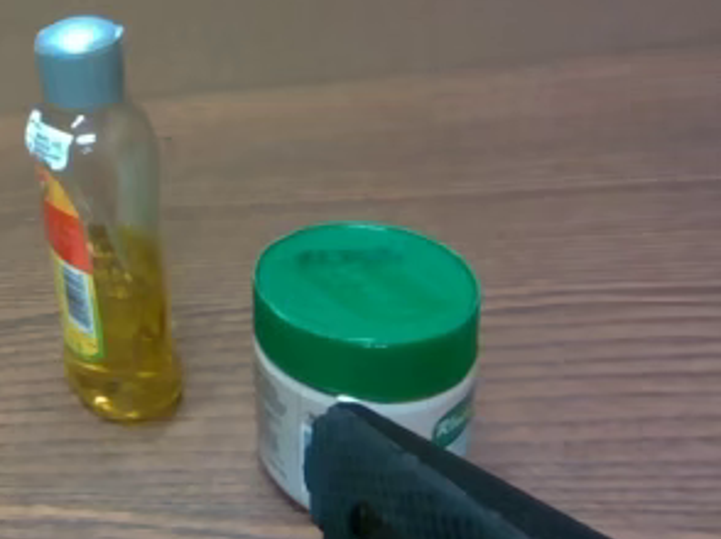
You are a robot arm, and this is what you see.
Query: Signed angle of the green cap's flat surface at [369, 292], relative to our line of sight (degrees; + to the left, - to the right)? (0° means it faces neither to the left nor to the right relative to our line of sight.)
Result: -6
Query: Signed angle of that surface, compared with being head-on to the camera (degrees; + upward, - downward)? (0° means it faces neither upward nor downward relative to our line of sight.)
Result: 50
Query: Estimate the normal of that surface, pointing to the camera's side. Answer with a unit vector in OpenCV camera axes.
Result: [0.06, -0.78, -0.62]
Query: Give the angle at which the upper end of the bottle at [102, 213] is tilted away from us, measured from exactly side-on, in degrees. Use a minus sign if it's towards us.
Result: -29
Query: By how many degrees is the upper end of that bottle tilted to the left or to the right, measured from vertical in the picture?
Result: Left by 9 deg.
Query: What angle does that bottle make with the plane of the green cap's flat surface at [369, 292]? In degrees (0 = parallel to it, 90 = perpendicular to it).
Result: 83 deg.
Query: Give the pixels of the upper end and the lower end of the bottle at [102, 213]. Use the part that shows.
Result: [71, 18] and [134, 419]
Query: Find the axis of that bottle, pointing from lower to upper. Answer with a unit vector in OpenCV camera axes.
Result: [0.01, -0.85, -0.53]
